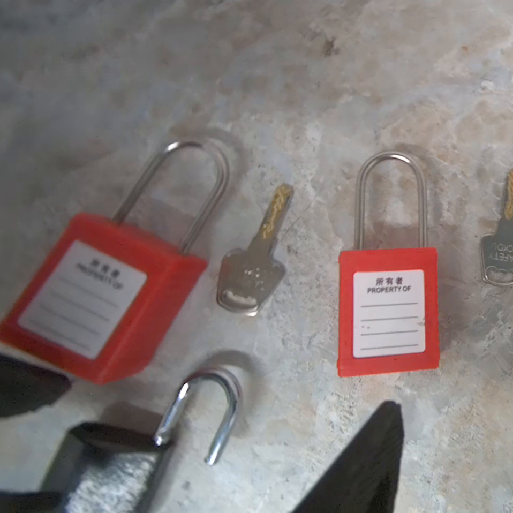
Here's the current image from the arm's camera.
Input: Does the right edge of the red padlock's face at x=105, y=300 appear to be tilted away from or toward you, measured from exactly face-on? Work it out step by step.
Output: Normal (right, down, forward): x=-0.42, y=-0.04, z=-0.91
Result: Toward me
